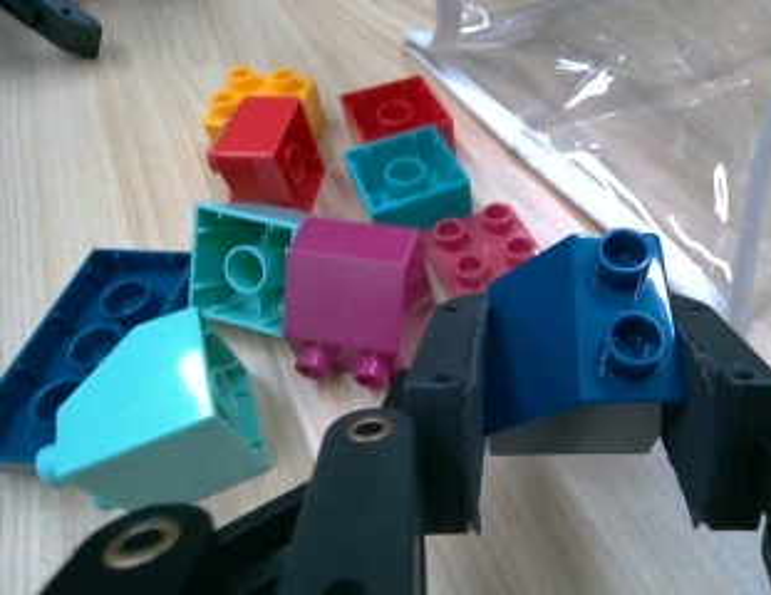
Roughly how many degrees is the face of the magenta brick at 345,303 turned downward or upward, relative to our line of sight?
down by 11°
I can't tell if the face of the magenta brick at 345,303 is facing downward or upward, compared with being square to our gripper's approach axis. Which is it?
up
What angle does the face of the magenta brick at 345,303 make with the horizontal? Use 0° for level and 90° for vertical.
46°
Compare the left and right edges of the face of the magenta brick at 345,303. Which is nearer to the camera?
right
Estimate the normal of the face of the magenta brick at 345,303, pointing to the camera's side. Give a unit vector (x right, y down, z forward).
(-0.35, 0.16, -0.92)
